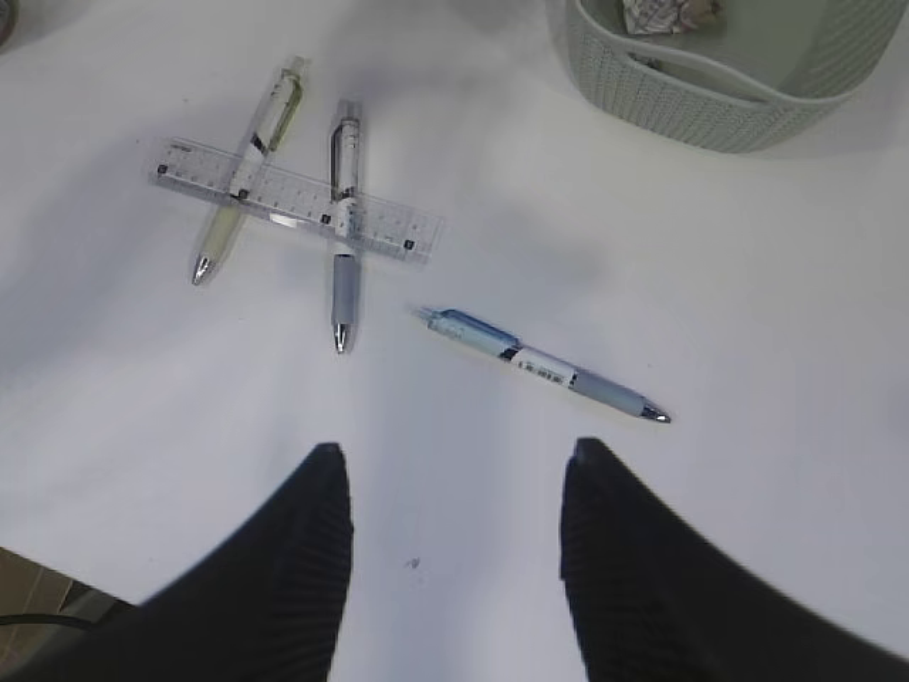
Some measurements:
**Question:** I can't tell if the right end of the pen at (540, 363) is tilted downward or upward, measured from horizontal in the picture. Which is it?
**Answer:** downward

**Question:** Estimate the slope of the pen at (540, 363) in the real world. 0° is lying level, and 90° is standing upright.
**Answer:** 0°

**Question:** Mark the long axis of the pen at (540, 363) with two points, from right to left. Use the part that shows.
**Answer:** (670, 420) and (417, 309)

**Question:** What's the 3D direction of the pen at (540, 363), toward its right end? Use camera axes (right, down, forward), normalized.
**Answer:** x=0.91, y=0.40, z=-0.11

